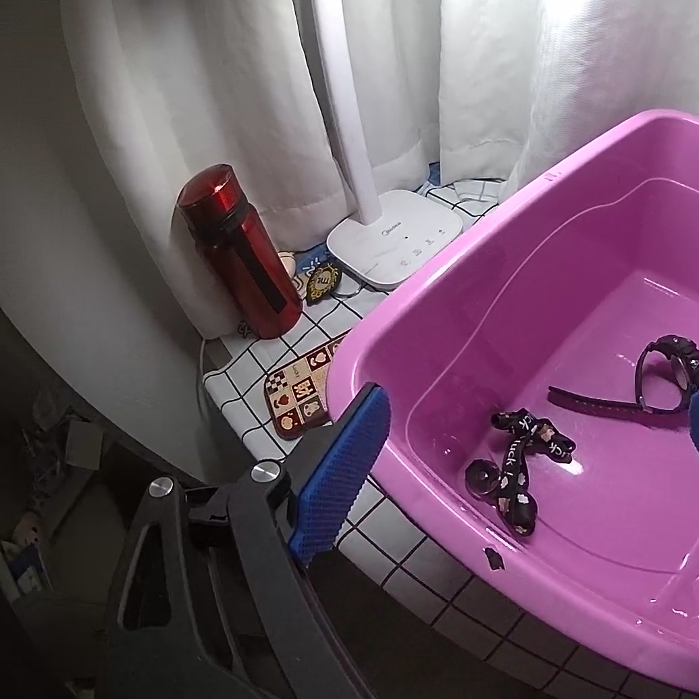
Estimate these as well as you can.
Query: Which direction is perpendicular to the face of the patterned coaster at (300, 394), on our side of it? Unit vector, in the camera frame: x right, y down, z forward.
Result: x=-0.31, y=-0.53, z=-0.79
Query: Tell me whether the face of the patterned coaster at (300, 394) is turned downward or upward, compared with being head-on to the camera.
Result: Up.
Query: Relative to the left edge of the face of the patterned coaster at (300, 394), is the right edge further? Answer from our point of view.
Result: No.
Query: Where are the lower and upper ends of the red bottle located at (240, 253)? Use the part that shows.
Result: (287, 332) and (200, 171)
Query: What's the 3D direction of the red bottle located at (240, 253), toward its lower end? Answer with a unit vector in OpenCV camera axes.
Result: x=0.37, y=0.60, z=0.71
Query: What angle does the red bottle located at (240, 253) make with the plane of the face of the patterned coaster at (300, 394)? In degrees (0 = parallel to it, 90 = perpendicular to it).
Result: 83 deg.
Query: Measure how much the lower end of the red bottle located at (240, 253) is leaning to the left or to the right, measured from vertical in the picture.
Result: 29 deg right.
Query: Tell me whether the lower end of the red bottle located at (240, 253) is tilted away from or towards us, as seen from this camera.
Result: Away.
